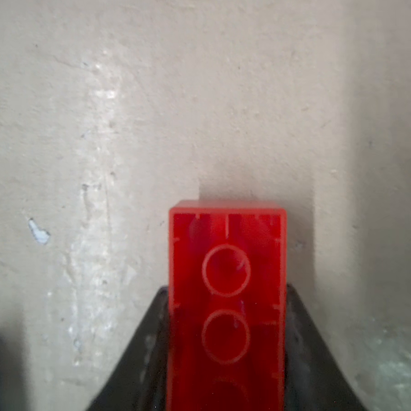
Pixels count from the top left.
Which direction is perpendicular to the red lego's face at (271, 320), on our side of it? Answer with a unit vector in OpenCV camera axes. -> [-0.07, 0.07, -0.99]
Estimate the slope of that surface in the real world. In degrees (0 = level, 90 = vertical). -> 3 degrees.
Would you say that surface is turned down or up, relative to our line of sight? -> Down.
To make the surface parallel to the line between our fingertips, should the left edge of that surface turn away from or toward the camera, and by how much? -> Turn it 1 degree toward the camera.
